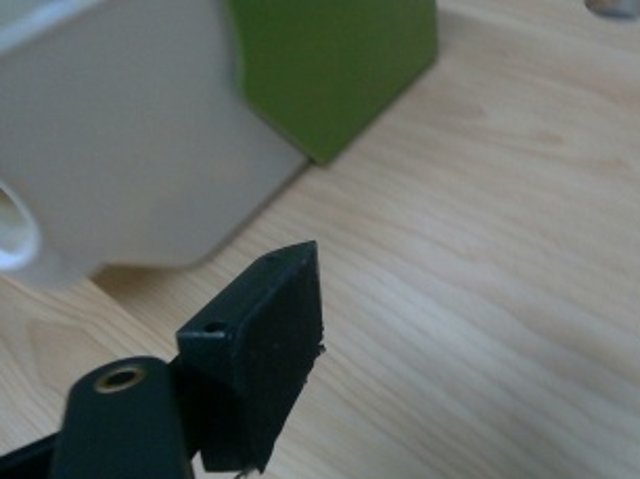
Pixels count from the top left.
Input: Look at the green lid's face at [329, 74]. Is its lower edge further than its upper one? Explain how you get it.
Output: Normal (right, down, forward): (0.72, 0.40, -0.56)
Result: Yes.
